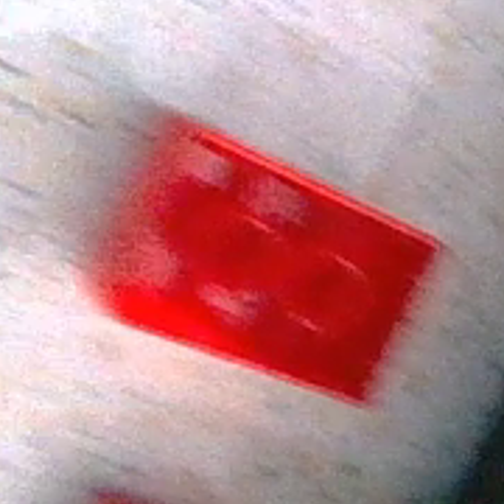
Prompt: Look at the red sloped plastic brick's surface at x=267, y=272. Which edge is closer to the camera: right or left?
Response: The left edge

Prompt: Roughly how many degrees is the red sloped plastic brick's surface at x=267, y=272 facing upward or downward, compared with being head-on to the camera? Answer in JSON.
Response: {"direction": "down", "degrees": 17}

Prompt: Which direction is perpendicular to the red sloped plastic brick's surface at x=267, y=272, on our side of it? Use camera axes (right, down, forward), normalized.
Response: (0.30, 0.26, -0.92)

